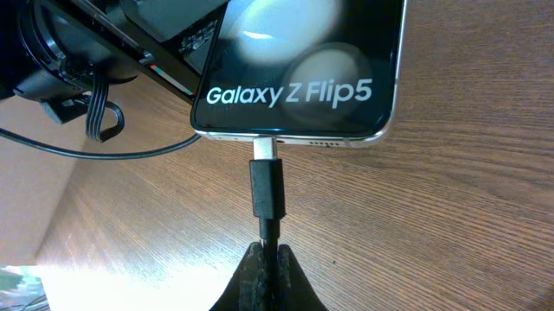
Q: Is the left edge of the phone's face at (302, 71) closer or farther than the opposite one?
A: Farther.
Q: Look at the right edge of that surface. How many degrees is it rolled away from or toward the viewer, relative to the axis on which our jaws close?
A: Toward by 26°.
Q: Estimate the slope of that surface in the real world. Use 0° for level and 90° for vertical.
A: 13°.
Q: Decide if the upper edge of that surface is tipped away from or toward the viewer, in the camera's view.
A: Away.
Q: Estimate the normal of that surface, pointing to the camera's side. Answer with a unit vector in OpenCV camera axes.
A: (-0.43, -0.24, -0.87)
